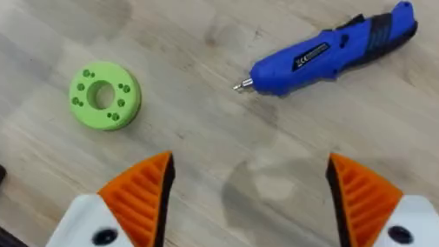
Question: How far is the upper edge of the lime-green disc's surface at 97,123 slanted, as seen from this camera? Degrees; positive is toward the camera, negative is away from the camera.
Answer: -6

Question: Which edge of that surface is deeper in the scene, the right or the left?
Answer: left

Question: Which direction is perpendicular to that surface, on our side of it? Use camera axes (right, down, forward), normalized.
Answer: [-0.15, -0.09, -0.98]

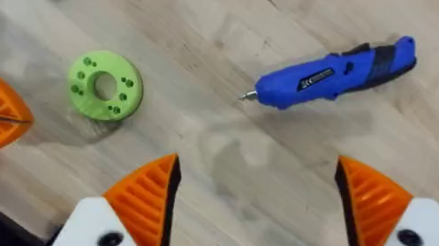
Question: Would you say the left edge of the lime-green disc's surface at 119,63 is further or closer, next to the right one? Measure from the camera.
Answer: further

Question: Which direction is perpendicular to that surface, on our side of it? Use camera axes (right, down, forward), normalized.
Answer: [-0.08, 0.05, -1.00]

